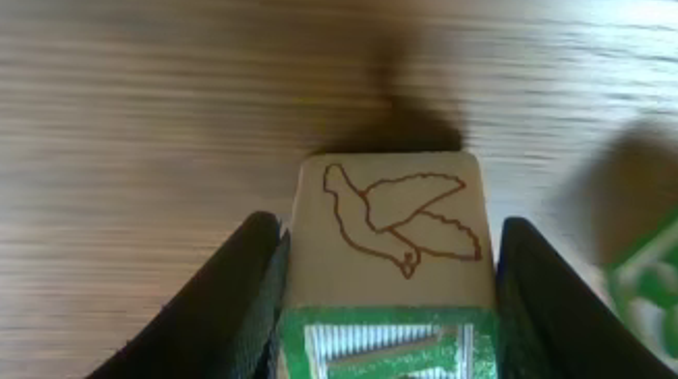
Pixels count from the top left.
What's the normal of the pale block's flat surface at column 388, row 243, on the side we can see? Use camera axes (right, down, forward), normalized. x=-0.05, y=-0.75, z=-0.66
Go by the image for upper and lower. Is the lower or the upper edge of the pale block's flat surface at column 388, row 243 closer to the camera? the lower edge
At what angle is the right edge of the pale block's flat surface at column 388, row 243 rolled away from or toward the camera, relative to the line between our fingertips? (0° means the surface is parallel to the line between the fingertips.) 1 deg toward the camera
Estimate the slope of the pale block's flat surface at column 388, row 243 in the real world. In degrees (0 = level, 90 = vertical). 81 deg
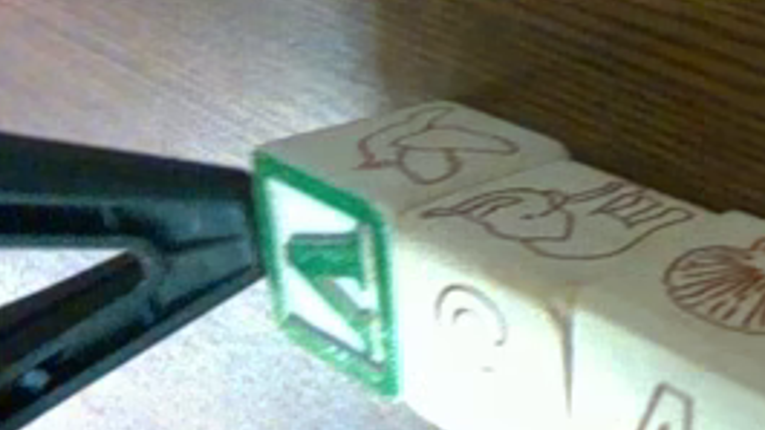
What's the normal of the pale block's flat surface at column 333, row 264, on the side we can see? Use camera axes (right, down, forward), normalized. x=-0.83, y=0.27, z=-0.50
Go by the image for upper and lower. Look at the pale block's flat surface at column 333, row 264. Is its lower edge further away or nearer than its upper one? further away
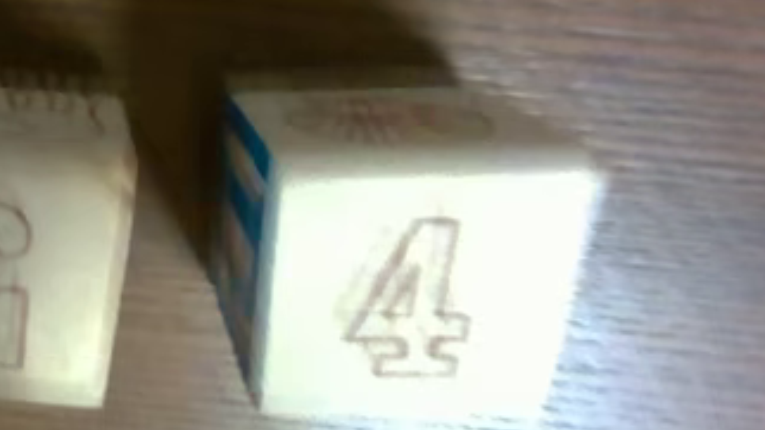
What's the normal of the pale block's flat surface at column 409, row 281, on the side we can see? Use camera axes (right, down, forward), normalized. x=0.34, y=0.37, z=-0.87
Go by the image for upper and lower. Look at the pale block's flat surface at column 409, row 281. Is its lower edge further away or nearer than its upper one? further away
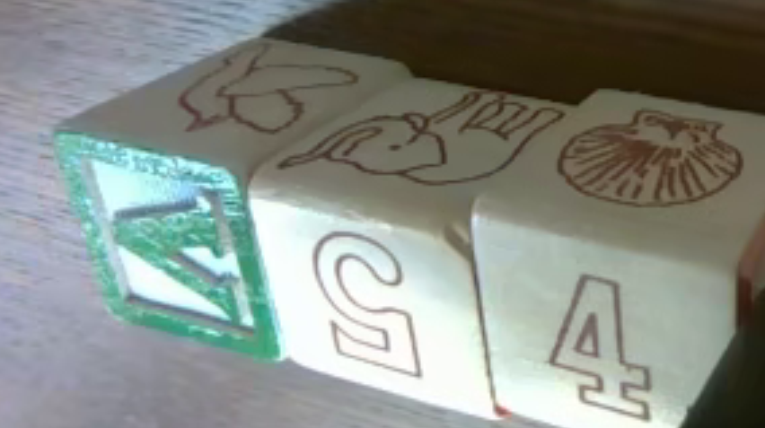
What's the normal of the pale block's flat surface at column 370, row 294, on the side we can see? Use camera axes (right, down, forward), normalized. x=-0.59, y=0.52, z=-0.62
